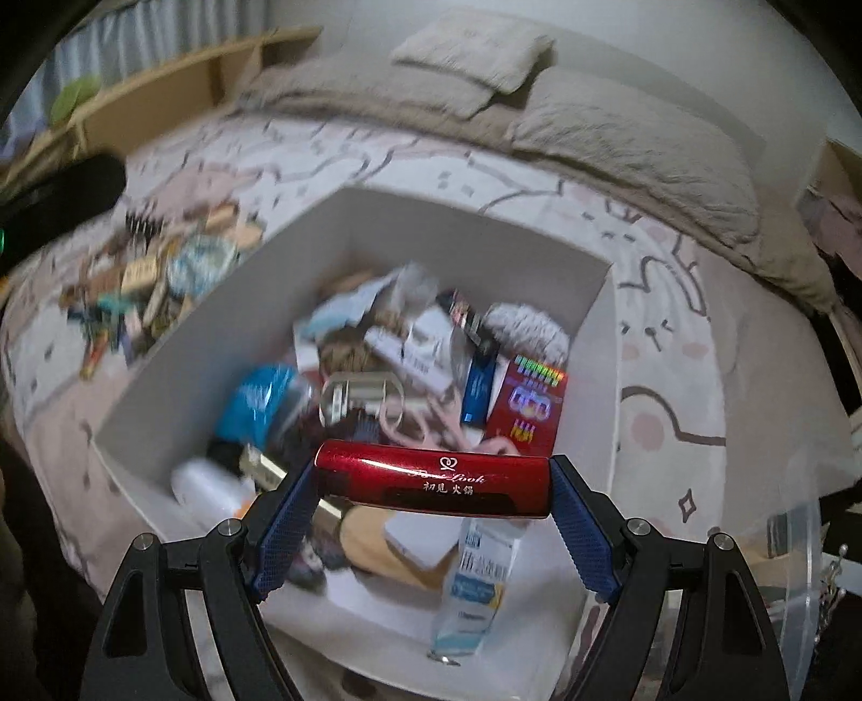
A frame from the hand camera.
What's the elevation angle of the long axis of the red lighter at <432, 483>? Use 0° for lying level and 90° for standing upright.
4 degrees
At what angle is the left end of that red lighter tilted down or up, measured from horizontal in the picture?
6 degrees up
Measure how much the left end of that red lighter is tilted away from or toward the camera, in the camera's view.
1 degree away
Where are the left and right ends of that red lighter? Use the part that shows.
<312, 464> and <553, 492>
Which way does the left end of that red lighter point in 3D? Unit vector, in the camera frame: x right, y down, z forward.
[-0.99, -0.10, 0.06]
